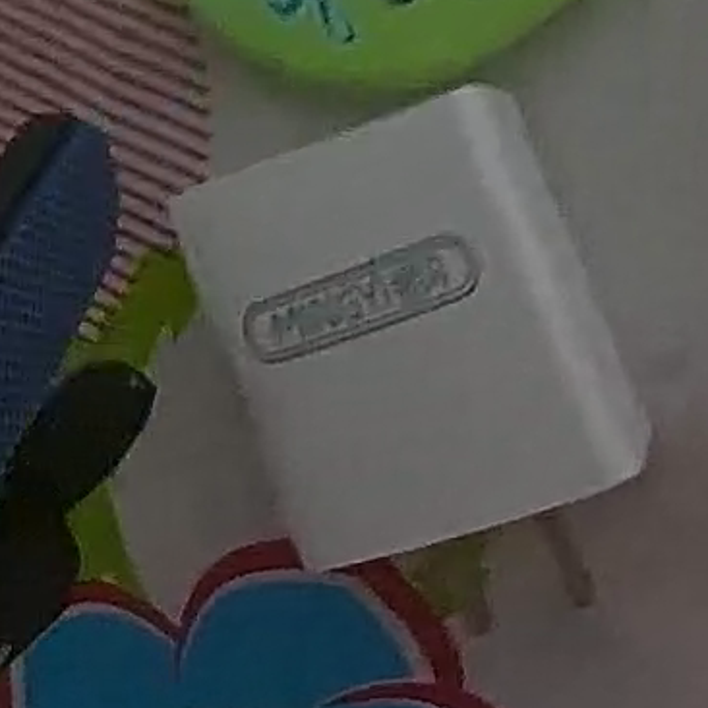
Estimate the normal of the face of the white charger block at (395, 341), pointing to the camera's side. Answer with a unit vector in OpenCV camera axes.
(-0.30, 0.16, -0.94)
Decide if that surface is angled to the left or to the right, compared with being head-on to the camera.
left
